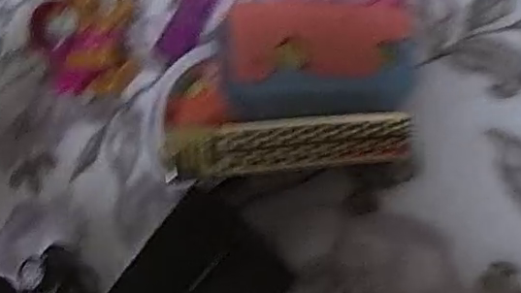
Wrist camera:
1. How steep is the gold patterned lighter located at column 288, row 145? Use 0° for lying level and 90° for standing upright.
30°
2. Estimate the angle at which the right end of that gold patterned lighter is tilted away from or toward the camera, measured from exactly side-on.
14° away from the camera
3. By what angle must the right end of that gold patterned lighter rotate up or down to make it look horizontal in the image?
Turn it 4° down
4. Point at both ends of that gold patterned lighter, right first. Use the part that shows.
column 412, row 137 and column 164, row 156
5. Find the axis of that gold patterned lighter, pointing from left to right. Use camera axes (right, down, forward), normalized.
[0.98, -0.07, 0.18]
